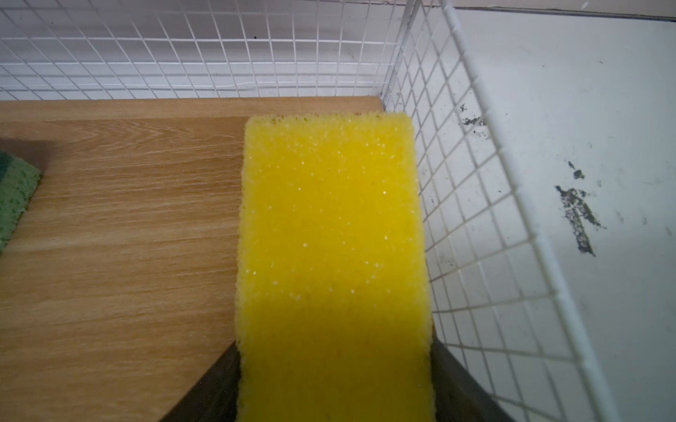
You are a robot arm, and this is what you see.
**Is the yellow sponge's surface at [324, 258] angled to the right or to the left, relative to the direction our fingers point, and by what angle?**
0 degrees

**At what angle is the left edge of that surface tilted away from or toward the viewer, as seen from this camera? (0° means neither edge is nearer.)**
away by 3 degrees

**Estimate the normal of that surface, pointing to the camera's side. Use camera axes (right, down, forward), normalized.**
[0.01, -0.16, -0.99]

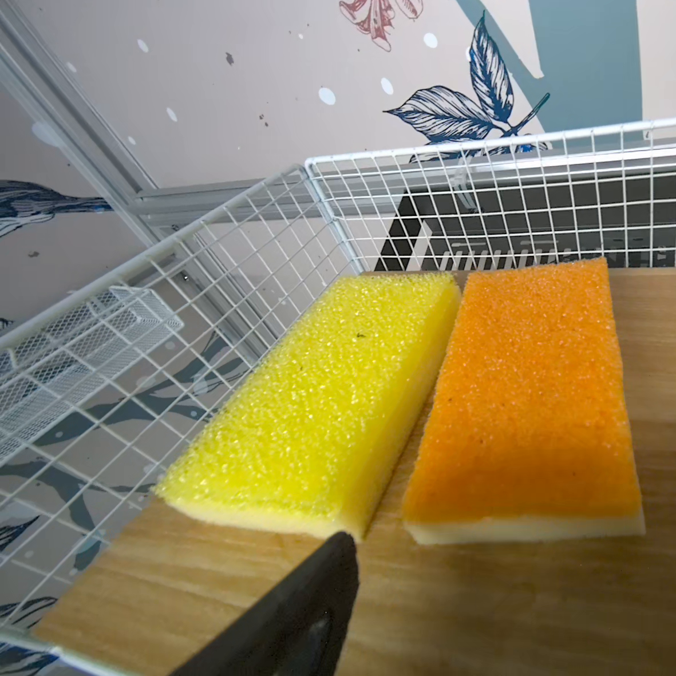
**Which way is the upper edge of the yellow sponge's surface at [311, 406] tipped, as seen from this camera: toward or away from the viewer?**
away

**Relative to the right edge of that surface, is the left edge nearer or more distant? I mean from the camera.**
more distant

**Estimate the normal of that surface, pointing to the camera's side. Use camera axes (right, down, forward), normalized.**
[-0.44, -0.73, -0.53]

